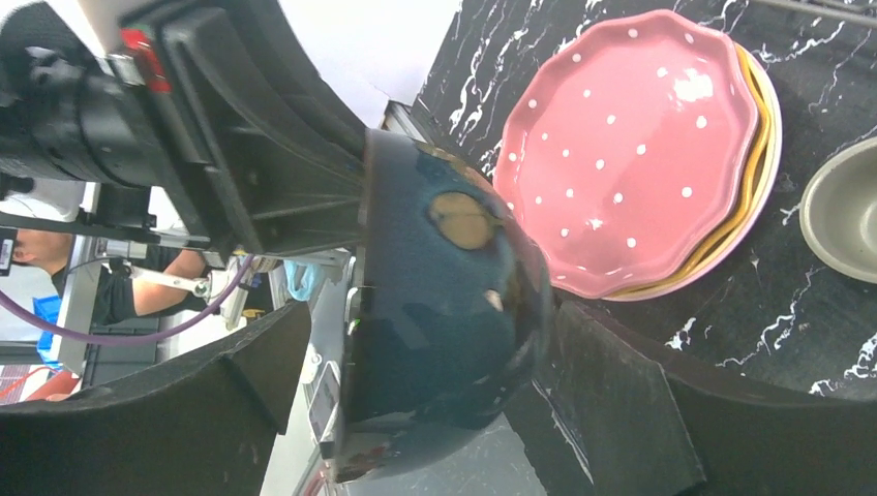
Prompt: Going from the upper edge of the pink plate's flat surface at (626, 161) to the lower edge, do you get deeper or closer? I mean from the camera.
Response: Closer.

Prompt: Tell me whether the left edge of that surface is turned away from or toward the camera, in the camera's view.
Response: Away from the camera.

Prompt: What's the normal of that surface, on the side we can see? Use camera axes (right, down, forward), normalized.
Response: x=-0.79, y=-0.11, z=-0.60

